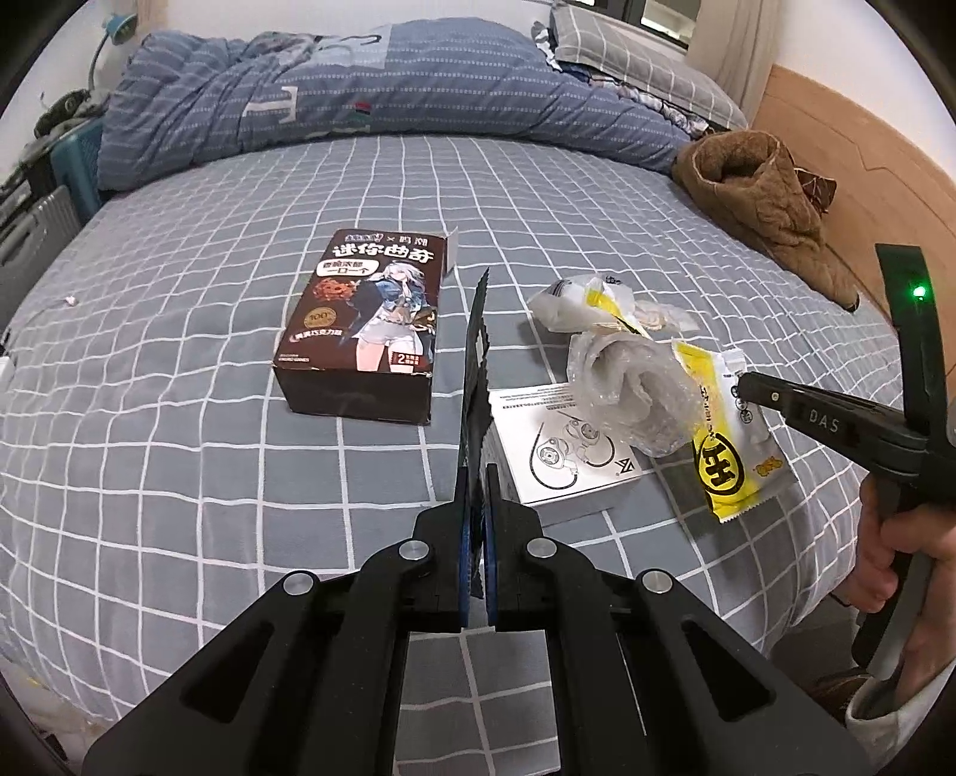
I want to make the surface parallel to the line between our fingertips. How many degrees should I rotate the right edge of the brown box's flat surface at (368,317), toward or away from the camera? turn it 7° toward the camera
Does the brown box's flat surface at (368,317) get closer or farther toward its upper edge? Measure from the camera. farther
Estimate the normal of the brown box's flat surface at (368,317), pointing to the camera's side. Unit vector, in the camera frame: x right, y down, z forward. (0.15, -0.61, -0.78)
